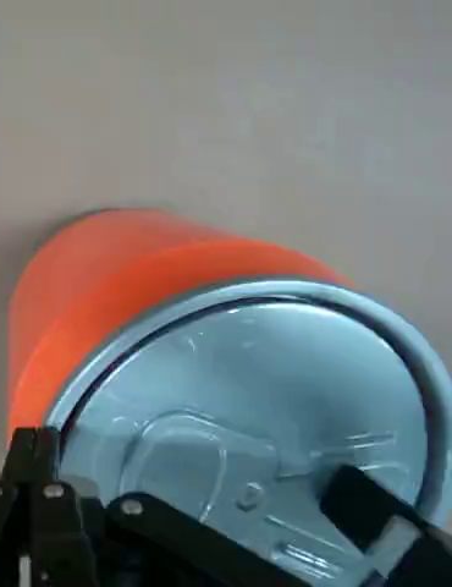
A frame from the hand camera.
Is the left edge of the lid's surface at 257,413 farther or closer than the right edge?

closer

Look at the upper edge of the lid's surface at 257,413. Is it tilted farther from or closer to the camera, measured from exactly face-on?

closer to the camera

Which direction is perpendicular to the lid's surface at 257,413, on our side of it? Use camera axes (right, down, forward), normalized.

(0.41, 0.22, -0.89)

